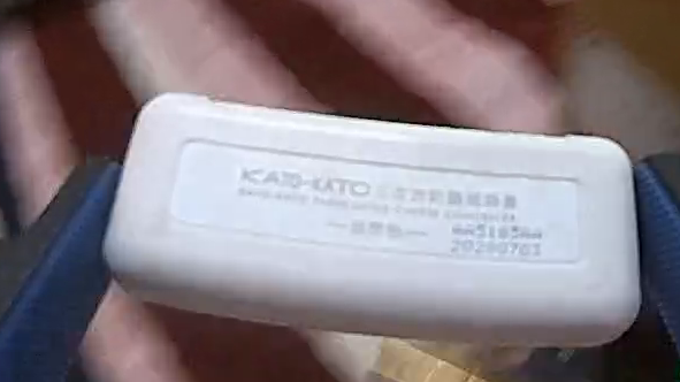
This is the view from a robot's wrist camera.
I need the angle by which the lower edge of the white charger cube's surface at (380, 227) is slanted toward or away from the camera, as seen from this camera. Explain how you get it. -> Normal (right, down, forward): x=0.04, y=-0.41, z=-0.91
Result: 21° toward
